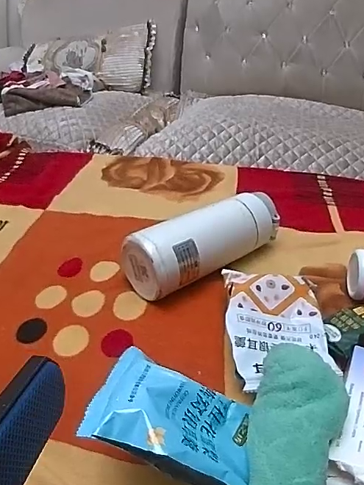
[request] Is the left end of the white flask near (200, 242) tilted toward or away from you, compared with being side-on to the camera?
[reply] toward
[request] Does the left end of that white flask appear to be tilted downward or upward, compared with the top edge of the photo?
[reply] down
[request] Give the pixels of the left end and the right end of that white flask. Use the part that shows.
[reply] (125, 275) and (276, 208)
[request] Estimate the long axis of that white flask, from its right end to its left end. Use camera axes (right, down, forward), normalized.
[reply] x=-0.77, y=0.33, z=-0.54
